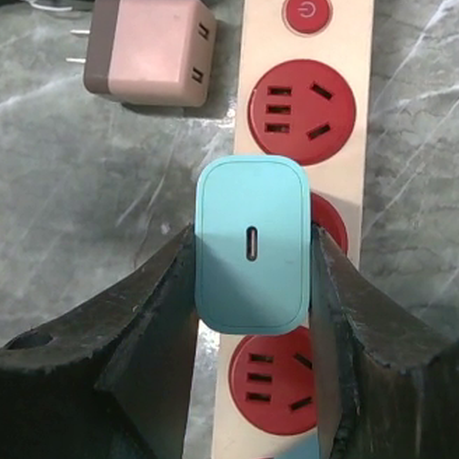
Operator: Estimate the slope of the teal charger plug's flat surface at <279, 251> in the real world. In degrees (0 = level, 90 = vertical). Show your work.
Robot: Normal (right, down, forward): x=-0.16, y=-0.04, z=-0.99
Up: x=-0.33, y=0.01, z=-0.94
Result: 10°.
